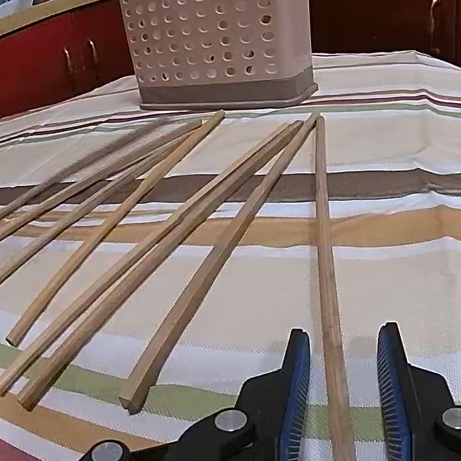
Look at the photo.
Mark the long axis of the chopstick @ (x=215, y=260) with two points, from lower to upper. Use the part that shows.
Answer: (x=124, y=409) and (x=317, y=116)
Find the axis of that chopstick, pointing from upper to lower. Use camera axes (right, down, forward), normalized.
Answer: [-0.42, 0.60, -0.67]
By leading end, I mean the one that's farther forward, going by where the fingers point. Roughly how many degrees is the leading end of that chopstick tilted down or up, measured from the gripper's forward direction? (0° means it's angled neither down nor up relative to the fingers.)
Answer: Up by 25 deg
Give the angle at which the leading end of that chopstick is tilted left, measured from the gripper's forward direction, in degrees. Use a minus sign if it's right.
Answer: -15
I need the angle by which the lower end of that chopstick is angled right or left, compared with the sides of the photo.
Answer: Left by 33 deg
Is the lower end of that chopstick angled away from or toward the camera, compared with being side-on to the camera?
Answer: Toward the camera
